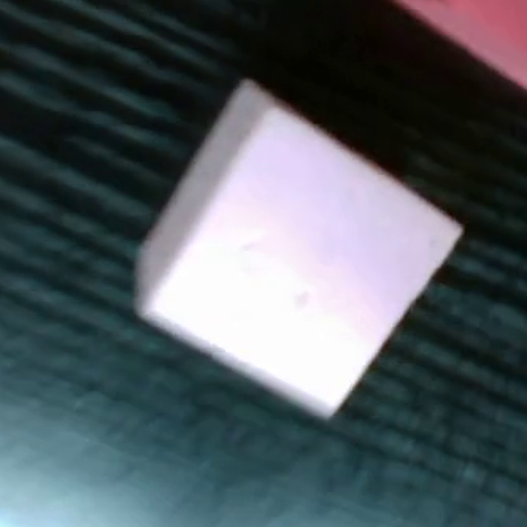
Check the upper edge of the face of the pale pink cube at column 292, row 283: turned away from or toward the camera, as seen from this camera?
Toward the camera

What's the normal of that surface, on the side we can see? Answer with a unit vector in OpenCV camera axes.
x=0.10, y=0.27, z=-0.96

